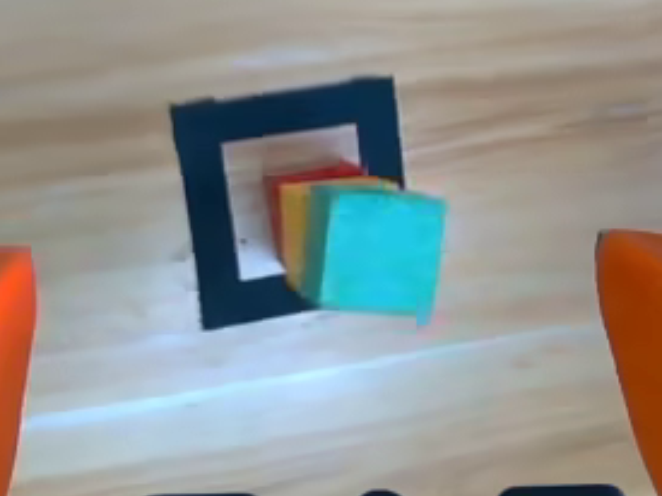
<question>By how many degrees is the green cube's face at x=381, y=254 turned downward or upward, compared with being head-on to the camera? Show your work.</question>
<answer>Normal (right, down, forward): (0.24, 0.18, -0.95)
Result: Down by 11 degrees.</answer>
